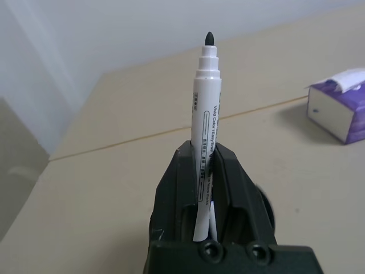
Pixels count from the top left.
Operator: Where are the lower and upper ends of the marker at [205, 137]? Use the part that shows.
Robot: [202, 241] and [208, 32]
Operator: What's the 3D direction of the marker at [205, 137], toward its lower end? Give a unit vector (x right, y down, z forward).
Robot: (0.00, 0.96, 0.26)
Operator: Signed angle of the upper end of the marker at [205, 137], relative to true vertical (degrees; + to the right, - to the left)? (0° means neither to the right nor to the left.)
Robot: 14
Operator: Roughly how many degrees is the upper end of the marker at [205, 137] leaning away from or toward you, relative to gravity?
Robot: away from me by 21°
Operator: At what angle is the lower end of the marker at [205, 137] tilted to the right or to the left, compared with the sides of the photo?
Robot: to the left by 2°
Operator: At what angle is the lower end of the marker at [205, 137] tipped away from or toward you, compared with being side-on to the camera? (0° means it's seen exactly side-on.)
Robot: away from me by 19°
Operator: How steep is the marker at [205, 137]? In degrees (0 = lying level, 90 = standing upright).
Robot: 66°
